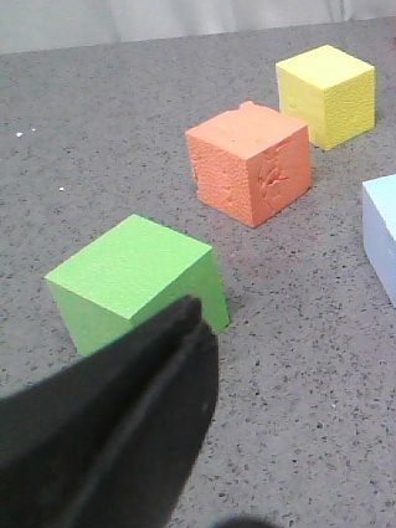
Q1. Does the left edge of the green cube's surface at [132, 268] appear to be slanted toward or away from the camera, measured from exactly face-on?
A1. Away.

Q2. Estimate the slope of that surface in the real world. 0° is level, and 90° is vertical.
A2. 0°.

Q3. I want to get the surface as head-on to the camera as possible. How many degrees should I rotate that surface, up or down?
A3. Turn it down by 48°.

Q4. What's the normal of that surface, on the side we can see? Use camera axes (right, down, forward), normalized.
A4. [-0.18, -0.73, -0.66]

